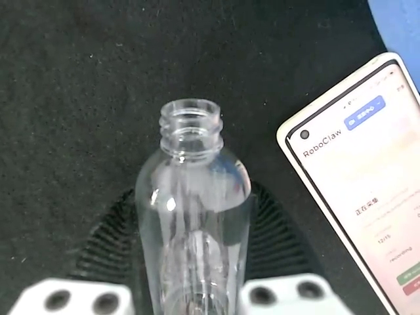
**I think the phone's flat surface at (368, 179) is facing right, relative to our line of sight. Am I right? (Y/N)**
Y

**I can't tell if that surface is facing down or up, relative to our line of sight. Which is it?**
down

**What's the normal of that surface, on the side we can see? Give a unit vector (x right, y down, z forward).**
(0.08, 0.22, -0.97)

